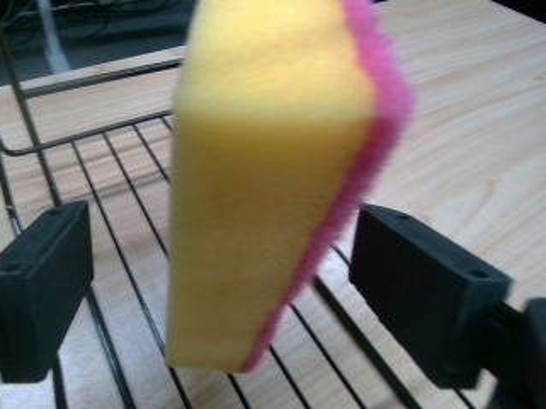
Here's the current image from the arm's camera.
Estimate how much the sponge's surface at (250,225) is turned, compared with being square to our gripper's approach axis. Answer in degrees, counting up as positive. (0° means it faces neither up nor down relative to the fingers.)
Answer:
-32
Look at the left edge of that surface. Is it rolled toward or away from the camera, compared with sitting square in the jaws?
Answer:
away
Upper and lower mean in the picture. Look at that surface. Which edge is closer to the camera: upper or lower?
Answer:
the upper edge
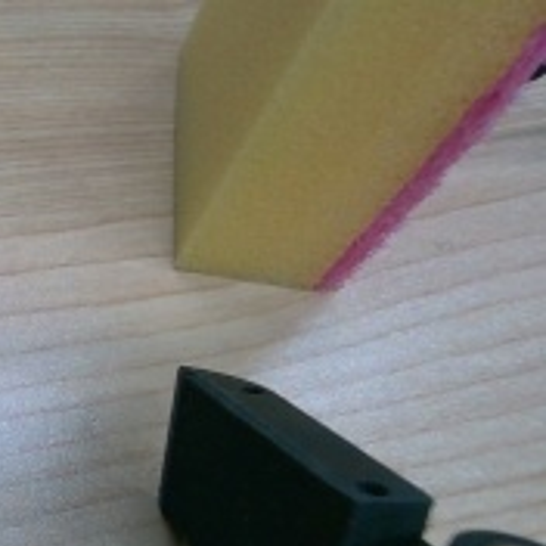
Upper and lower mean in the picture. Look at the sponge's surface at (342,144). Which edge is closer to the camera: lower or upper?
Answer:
the upper edge
